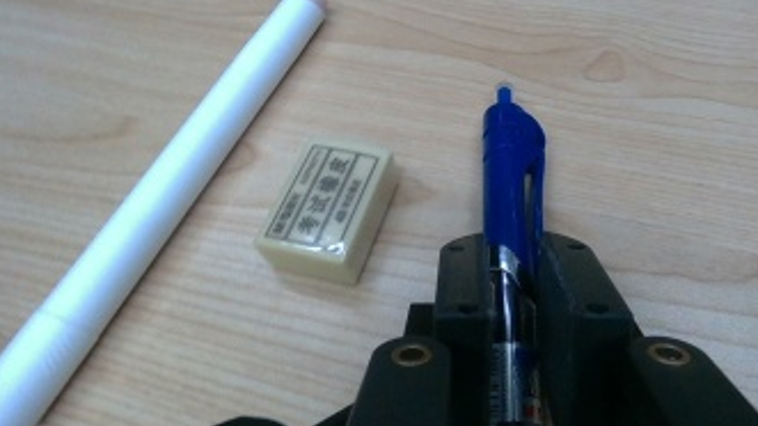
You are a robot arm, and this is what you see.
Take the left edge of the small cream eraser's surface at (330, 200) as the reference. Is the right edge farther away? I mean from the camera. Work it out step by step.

Normal (right, down, forward): x=-0.17, y=-0.54, z=-0.82
Result: No.

